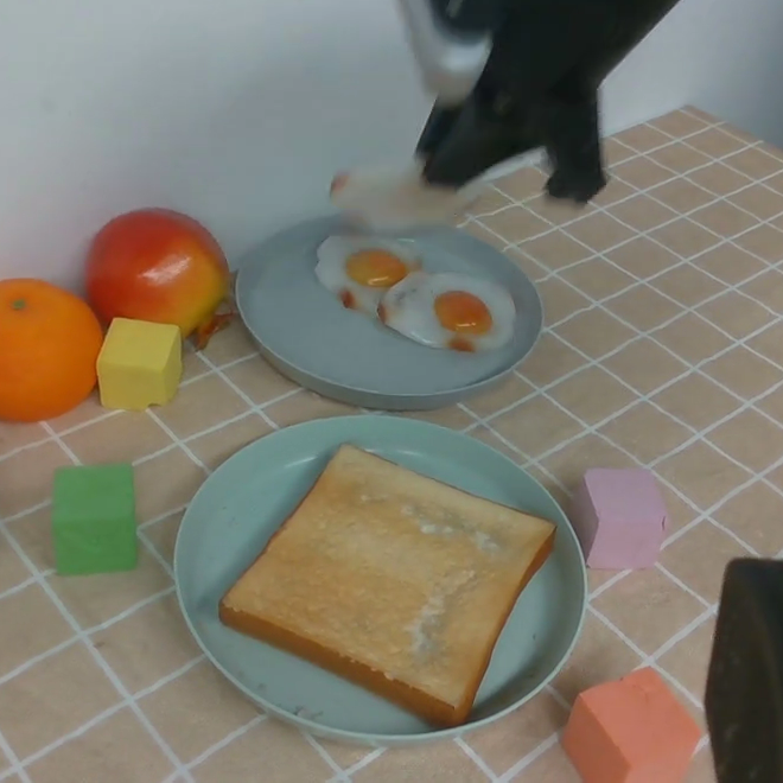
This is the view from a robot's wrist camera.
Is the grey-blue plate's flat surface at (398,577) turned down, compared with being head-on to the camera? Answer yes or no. no
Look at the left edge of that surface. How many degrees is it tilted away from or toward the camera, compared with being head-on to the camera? toward by 6 degrees
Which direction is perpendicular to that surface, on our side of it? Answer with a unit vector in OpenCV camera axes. x=0.07, y=-0.76, z=-0.64
